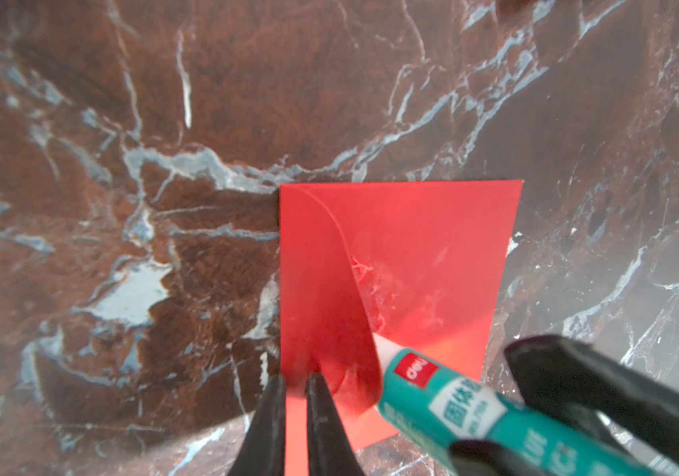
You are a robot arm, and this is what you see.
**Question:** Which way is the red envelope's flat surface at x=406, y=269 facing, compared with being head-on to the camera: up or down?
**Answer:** Down.

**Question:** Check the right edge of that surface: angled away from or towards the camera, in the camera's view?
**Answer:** Away.

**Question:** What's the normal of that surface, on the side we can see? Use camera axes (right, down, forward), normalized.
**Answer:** [0.51, 0.21, -0.84]

